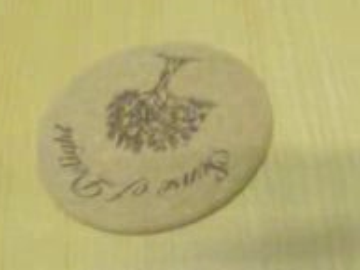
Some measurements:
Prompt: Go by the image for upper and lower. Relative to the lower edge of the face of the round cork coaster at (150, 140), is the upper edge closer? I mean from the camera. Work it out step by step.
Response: Normal (right, down, forward): (-0.21, -0.53, -0.82)
Result: no

